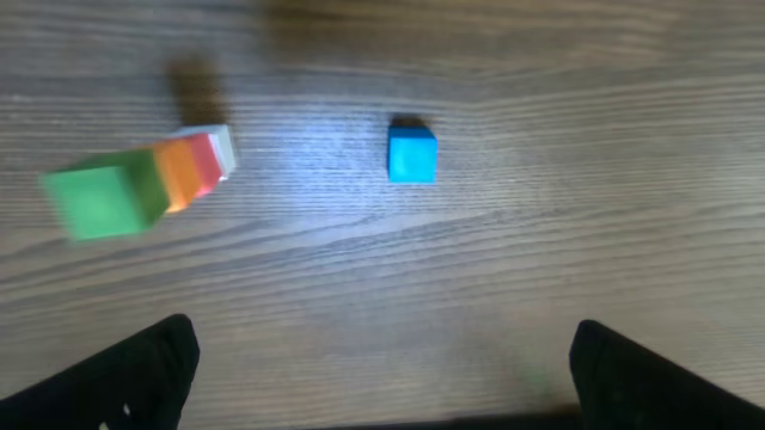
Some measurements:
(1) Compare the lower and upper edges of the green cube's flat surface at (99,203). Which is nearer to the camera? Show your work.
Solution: Normal (right, down, forward): [0.07, 0.40, -0.91]
Result: The upper edge.
